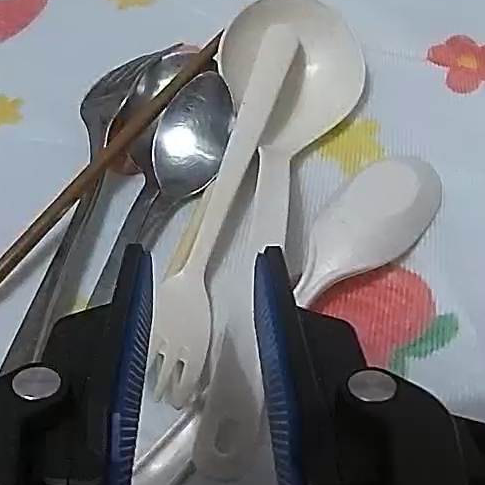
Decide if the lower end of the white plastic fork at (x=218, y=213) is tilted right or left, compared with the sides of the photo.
Left.
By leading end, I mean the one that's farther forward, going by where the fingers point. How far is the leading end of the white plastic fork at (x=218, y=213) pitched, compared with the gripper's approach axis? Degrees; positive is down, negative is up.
-45
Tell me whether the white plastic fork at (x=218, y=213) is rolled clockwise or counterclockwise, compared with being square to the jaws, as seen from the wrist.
Clockwise.
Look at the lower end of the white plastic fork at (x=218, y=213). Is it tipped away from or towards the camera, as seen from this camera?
Towards.
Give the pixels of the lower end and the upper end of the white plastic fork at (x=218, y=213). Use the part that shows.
(x=150, y=399) and (x=283, y=25)
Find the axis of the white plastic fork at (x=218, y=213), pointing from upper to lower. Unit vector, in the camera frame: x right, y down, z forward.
x=-0.30, y=0.90, z=-0.32
